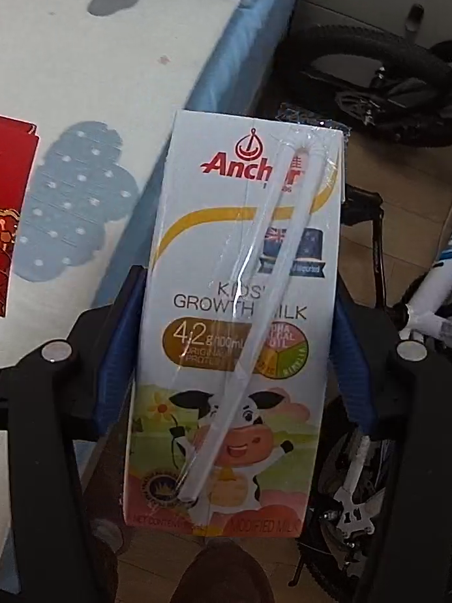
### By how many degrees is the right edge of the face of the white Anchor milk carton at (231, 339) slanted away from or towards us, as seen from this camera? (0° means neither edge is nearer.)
4 degrees away

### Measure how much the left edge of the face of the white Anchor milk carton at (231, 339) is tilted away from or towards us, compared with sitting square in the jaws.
4 degrees towards

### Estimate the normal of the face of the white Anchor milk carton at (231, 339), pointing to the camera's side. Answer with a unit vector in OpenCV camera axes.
(0.05, -0.01, -1.00)

